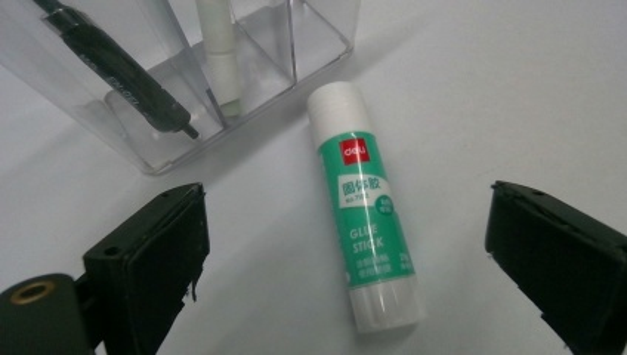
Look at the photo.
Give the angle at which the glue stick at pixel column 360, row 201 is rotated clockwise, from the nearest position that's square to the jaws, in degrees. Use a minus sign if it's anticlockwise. -15
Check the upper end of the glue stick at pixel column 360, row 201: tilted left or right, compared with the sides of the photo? left
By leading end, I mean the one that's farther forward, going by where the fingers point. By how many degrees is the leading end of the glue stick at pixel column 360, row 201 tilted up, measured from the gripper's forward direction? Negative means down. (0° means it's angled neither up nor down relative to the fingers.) 50
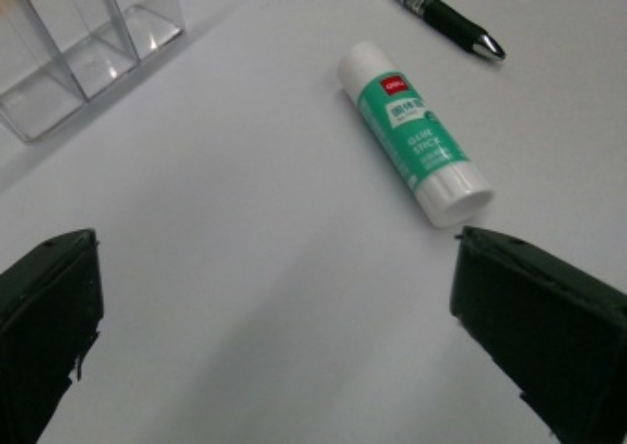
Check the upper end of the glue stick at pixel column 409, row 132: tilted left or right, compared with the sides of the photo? left
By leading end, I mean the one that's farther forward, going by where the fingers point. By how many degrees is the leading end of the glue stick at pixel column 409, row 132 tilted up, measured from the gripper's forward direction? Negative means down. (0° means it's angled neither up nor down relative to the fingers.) 40
